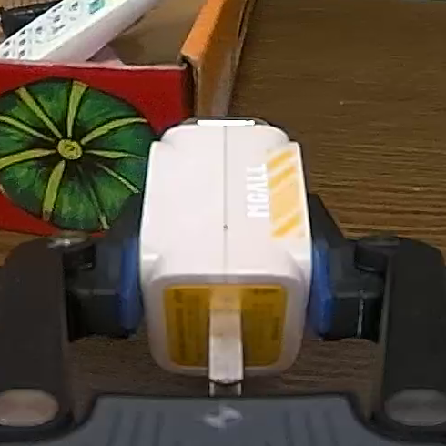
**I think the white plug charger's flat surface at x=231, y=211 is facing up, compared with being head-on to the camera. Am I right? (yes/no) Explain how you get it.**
Normal (right, down, forward): [-0.01, -0.71, -0.71]
Result: Yes.

